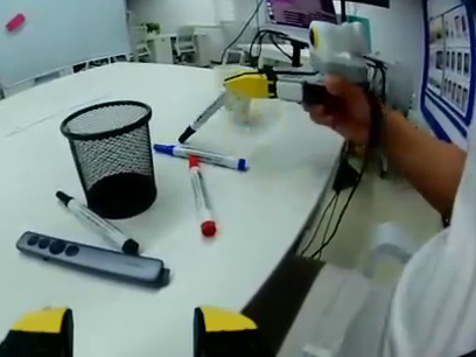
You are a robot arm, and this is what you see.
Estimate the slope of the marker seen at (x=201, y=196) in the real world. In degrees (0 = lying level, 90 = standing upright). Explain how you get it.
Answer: Ends: upper (x=190, y=155); lower (x=210, y=237)
Axis, lower to upper (right, down, forward): (-0.28, -0.57, 0.77)
Up: (0.11, -0.82, -0.57)
Result: 0°
